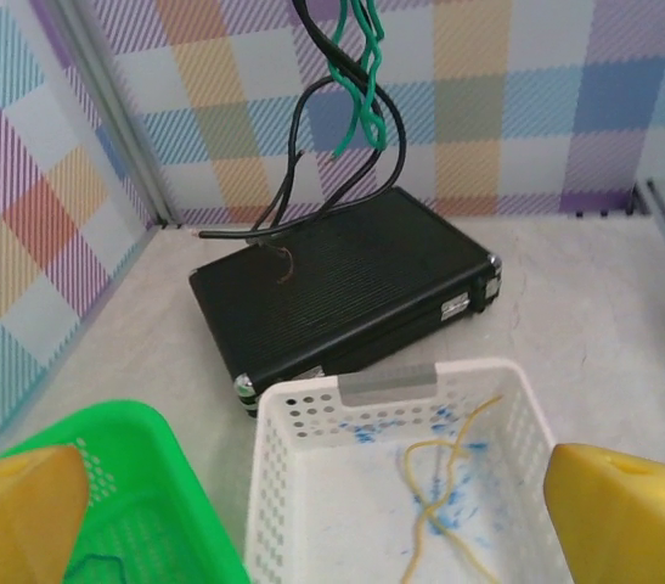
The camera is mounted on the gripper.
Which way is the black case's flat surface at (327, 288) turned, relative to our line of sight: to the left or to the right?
Left.
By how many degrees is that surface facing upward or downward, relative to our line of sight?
Up by 47 degrees.
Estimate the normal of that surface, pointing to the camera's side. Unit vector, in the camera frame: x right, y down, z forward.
[-0.15, -0.72, -0.68]
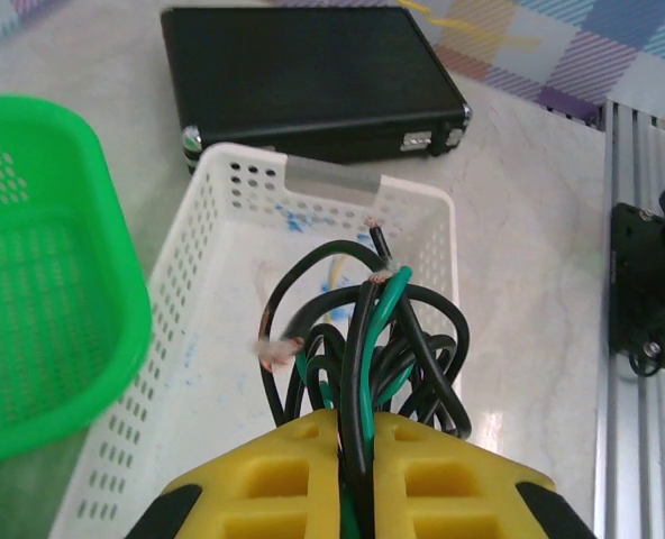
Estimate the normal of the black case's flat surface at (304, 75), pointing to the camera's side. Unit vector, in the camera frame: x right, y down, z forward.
[0.13, -0.50, -0.86]
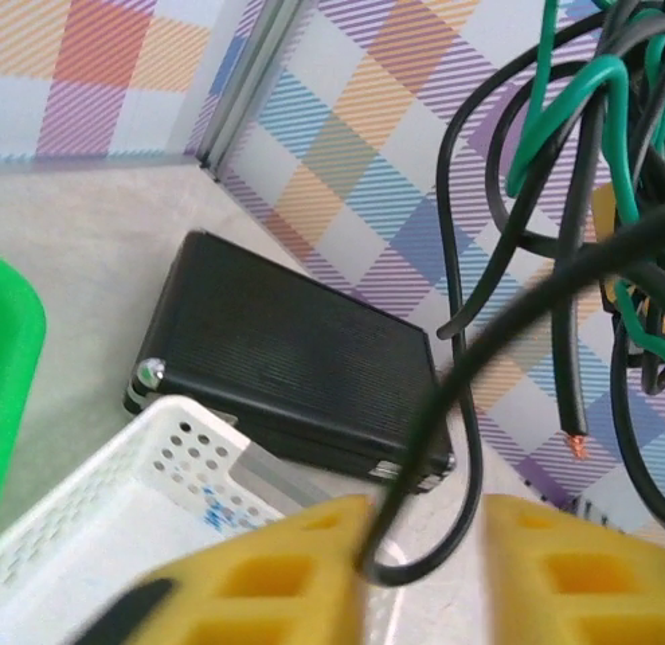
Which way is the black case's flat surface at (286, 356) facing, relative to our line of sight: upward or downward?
Up.
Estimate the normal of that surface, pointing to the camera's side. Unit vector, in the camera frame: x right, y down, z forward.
[0.49, -0.65, -0.57]
